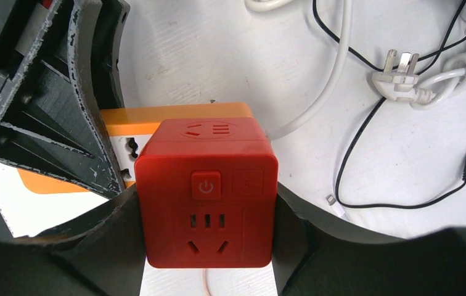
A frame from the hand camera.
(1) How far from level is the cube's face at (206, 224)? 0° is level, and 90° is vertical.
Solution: 11 degrees.
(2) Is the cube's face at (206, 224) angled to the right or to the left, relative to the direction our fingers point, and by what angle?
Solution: 2 degrees to the left.
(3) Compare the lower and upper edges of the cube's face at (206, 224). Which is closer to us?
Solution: The upper edge.
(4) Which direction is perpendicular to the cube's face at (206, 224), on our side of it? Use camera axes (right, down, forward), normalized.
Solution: (0.06, 0.30, -0.95)
